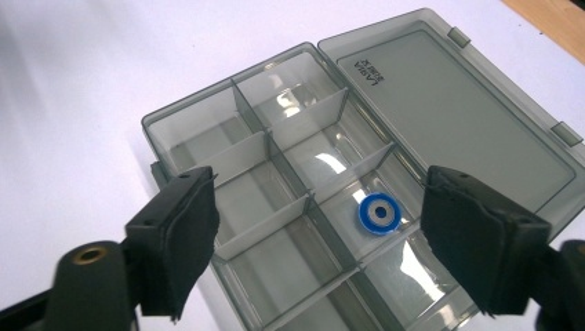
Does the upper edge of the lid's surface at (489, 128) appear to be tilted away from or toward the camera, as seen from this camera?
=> away
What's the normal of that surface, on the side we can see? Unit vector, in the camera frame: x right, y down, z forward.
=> x=0.04, y=-0.37, z=-0.93
